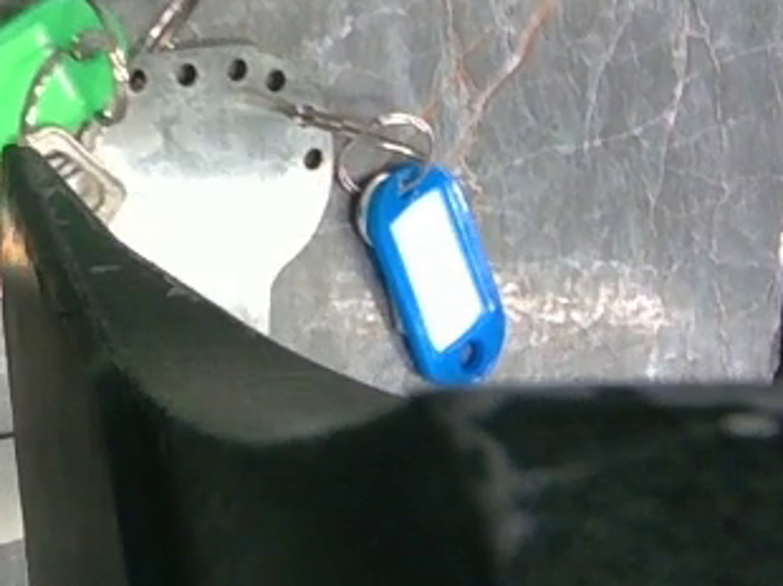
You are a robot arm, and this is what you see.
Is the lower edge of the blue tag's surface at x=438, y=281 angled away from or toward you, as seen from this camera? Away.
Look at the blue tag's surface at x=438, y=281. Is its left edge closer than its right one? Yes.
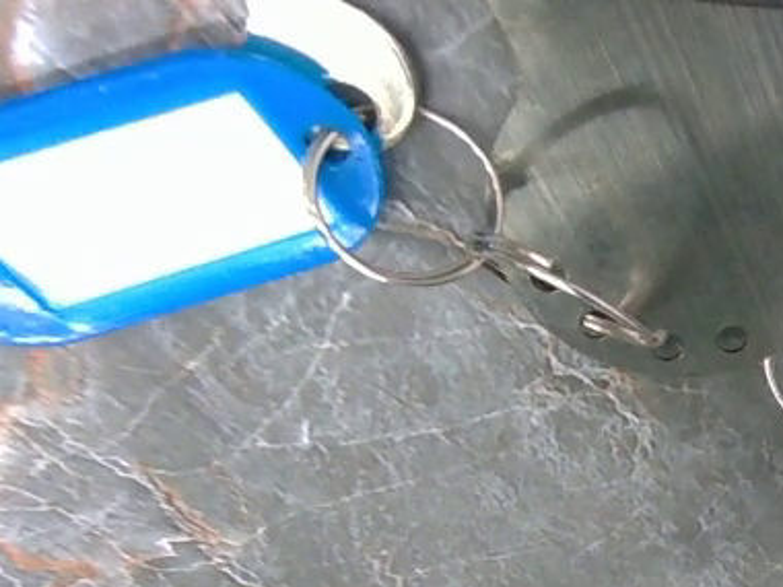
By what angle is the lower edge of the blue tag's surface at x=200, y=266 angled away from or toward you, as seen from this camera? 29° away.
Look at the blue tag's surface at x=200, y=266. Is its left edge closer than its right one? No.
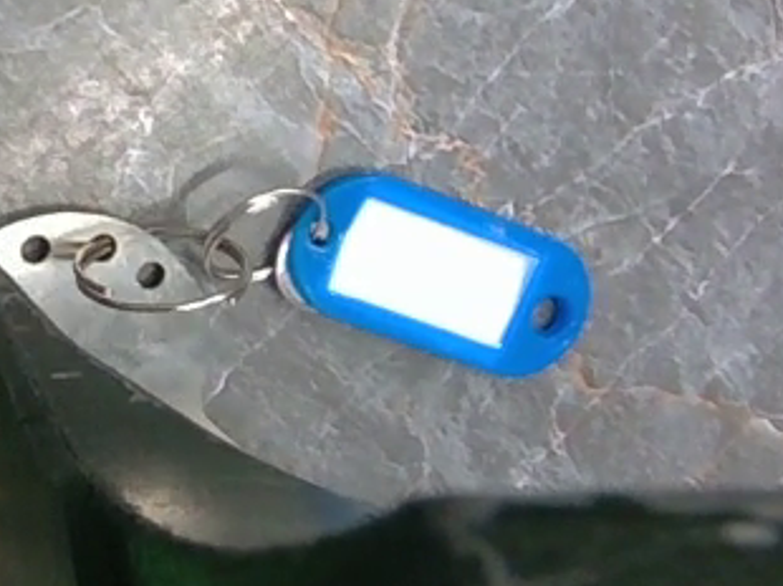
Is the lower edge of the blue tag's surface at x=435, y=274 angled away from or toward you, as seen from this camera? Away.
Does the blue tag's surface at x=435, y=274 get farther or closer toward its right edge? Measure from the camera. Farther.
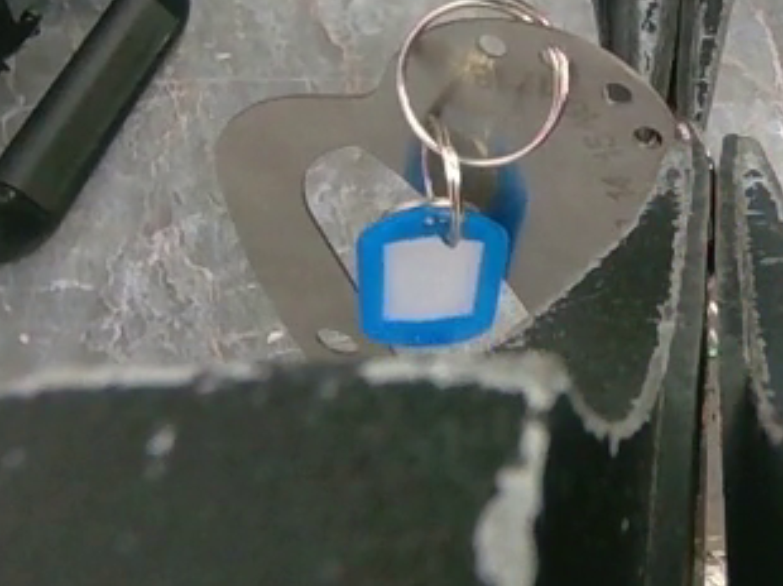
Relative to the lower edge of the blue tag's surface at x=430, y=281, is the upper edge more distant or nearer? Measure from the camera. Nearer.
